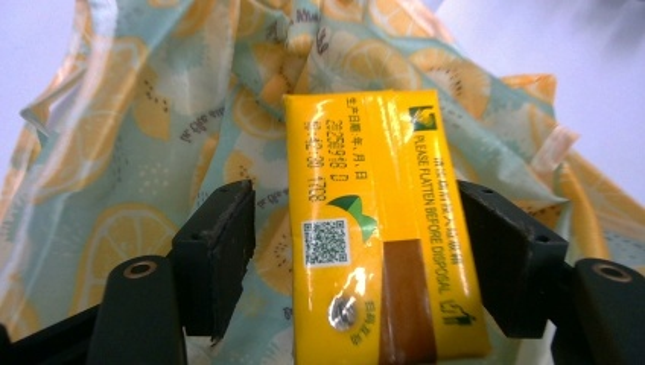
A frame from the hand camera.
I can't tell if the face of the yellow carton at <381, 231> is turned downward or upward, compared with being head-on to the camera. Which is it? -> upward
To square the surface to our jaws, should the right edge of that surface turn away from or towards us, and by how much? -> turn it 3 deg towards us
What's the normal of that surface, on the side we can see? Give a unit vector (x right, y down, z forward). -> x=0.06, y=-0.30, z=-0.95
